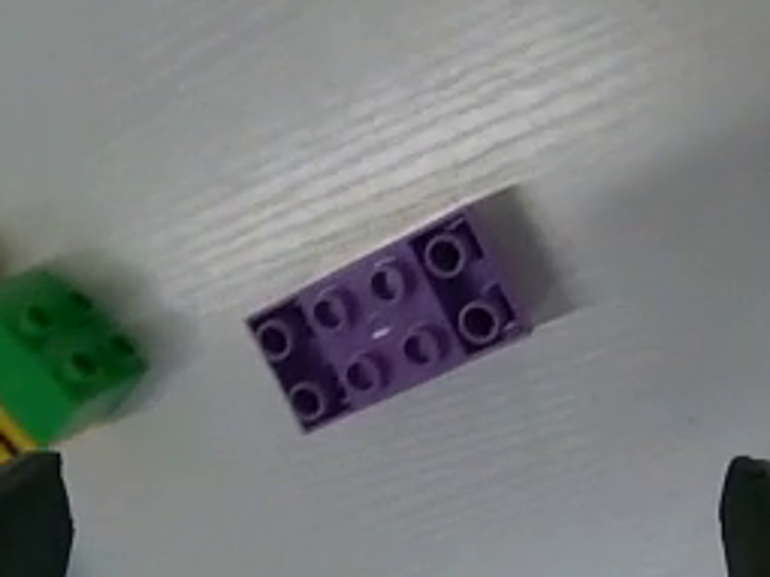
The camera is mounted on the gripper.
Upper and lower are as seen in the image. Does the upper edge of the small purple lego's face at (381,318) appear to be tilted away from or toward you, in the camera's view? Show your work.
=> Normal (right, down, forward): (-0.34, 0.26, -0.90)
Result: Toward
